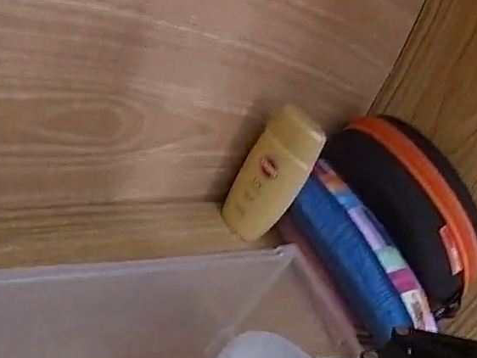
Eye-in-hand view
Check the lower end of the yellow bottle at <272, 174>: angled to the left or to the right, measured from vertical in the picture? To the left
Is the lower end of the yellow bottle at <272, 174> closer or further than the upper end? Further
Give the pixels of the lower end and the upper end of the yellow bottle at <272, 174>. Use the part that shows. <235, 233> and <306, 114>
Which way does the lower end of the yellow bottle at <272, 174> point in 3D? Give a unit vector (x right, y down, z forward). [-0.49, 0.78, 0.40]
